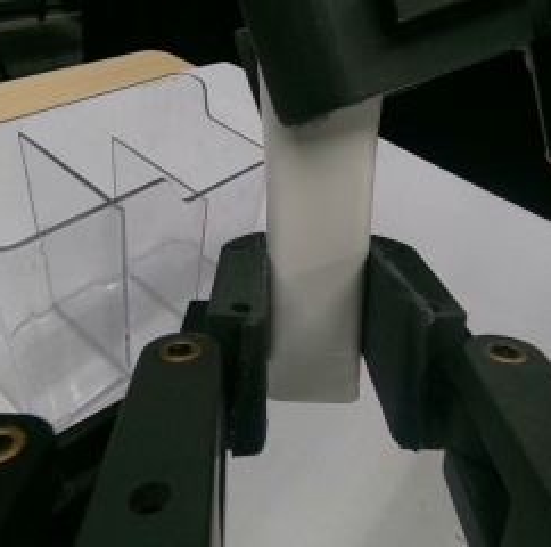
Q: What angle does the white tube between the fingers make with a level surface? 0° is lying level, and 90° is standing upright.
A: 63 degrees
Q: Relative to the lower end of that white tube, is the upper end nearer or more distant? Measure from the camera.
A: nearer
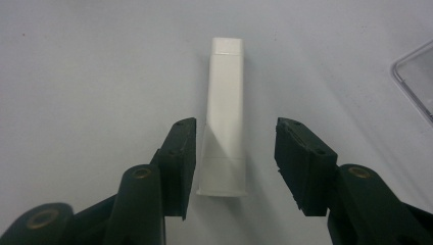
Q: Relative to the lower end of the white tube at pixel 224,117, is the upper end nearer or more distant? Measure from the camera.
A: more distant
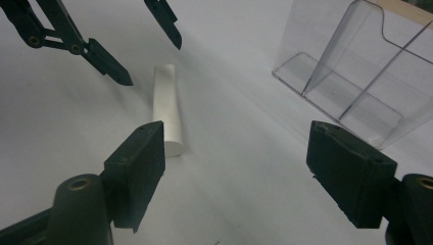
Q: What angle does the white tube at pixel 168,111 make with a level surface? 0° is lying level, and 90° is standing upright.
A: 3 degrees
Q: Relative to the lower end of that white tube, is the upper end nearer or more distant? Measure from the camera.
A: more distant
